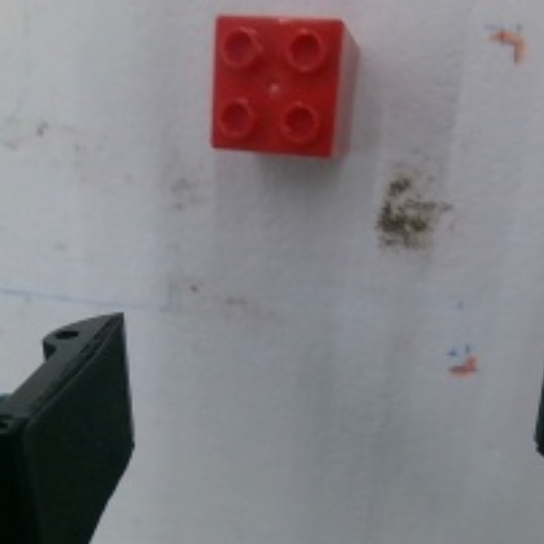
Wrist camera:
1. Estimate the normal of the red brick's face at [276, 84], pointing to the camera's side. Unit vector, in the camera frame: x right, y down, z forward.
x=-0.19, y=0.23, z=-0.95
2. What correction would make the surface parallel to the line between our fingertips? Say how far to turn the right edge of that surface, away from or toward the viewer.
Turn it 10 deg away from the viewer.
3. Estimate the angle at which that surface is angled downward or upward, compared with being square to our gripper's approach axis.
1 deg downward.
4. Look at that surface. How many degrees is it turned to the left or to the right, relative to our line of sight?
10 deg to the left.
